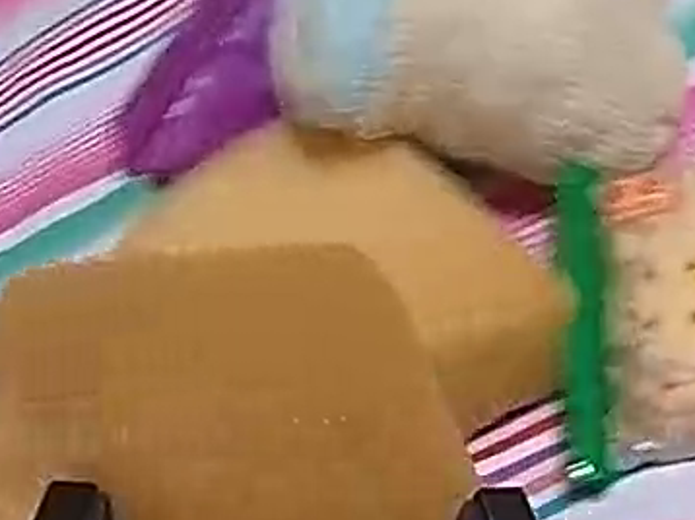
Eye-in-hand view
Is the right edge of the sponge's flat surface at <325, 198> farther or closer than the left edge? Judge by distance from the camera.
Closer
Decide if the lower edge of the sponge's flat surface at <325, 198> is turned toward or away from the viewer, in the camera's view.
Toward
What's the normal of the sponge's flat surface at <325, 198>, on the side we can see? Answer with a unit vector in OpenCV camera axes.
x=-0.29, y=-0.49, z=-0.82
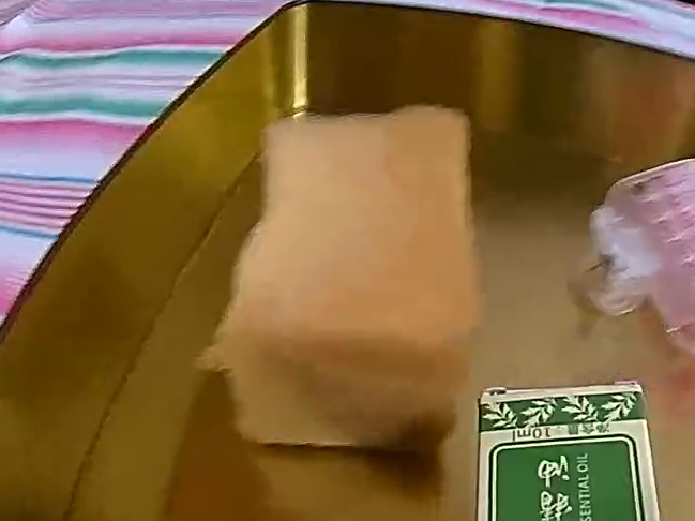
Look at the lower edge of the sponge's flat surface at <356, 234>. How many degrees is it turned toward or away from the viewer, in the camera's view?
Toward by 42°
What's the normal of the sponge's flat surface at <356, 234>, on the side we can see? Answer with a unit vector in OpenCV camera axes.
x=-0.09, y=-0.64, z=-0.76
